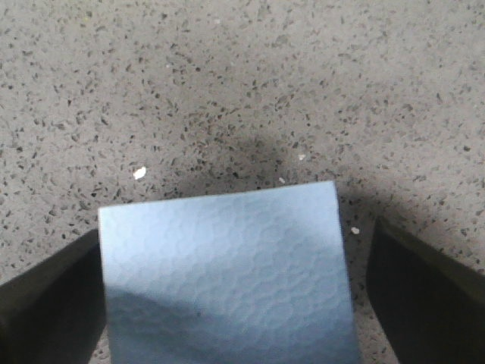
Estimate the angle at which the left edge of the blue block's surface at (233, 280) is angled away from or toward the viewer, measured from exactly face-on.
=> Toward by 2 degrees
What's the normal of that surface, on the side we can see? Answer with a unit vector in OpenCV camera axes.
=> (0.07, -0.08, -0.99)
